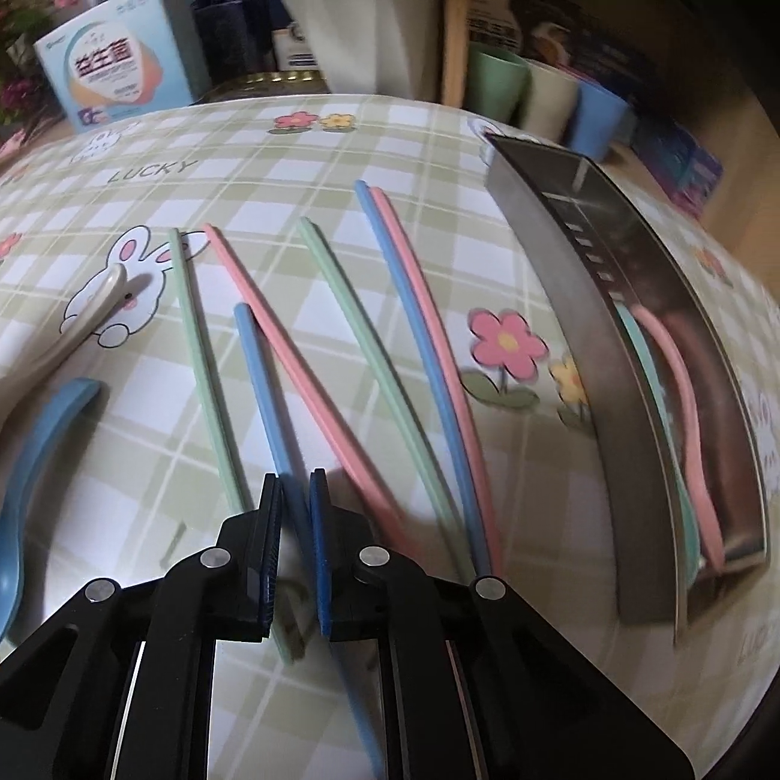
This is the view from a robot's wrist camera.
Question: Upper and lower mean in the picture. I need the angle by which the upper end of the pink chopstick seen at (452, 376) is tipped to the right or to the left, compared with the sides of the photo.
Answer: 18° to the left

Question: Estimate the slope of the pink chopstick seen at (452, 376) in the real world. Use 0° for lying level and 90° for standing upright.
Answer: 1°

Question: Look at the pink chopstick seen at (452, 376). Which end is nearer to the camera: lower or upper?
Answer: The lower end

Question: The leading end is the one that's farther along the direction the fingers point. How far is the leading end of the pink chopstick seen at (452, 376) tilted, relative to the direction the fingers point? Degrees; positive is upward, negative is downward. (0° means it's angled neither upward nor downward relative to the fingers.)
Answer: 49

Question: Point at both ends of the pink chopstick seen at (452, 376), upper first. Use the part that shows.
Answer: (374, 185) and (497, 577)

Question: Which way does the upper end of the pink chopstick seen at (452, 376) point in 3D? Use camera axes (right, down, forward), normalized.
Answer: [-0.21, -0.88, 0.42]

